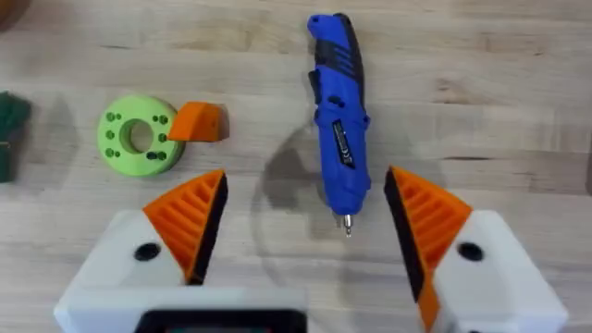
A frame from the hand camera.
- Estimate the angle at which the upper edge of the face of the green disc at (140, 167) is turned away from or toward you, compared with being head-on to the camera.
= 4 deg toward
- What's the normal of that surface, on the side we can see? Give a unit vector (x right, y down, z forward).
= (-0.07, 0.06, -1.00)
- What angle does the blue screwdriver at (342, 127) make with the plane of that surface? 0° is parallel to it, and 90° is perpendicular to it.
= 2 deg
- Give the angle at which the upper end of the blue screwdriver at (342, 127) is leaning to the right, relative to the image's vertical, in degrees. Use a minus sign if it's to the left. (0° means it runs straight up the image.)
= -3
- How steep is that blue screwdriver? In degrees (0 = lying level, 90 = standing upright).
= 3 deg
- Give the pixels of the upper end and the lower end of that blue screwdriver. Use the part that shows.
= (336, 12) and (347, 236)
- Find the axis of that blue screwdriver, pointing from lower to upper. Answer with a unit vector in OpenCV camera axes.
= (-0.05, -1.00, -0.02)
